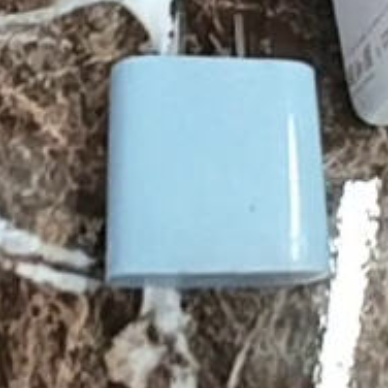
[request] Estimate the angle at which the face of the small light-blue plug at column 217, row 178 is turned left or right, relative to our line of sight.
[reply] 8 degrees right
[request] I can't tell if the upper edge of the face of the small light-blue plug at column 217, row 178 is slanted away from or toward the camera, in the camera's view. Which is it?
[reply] away
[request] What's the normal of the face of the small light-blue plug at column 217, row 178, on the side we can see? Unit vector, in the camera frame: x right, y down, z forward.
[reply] [0.10, -0.23, -0.97]
